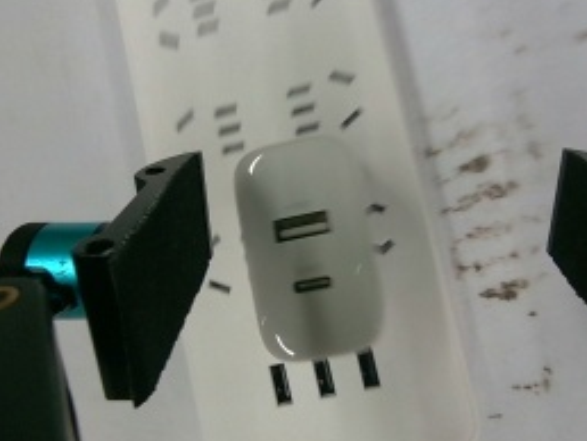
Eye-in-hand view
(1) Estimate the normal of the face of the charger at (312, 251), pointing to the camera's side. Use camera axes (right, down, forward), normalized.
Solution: (-0.17, -0.03, -0.99)
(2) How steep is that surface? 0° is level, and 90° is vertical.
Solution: 4°
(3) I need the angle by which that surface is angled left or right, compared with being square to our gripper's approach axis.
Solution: 6° left
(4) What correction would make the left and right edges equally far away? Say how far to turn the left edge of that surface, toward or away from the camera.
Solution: turn it 7° toward the camera
